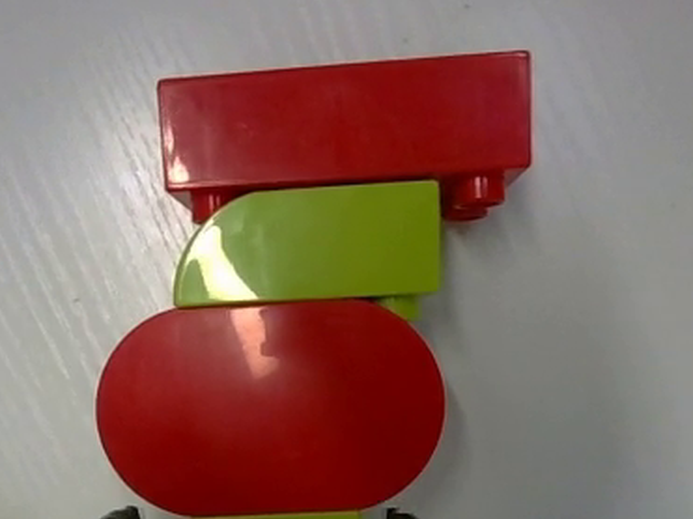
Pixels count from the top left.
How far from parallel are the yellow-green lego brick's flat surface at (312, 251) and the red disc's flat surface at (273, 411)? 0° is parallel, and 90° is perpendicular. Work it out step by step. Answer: Normal (right, down, forward): [0.04, -0.09, -0.99]
Other normal: [0.02, -0.11, -0.99]
Result: 1 deg.
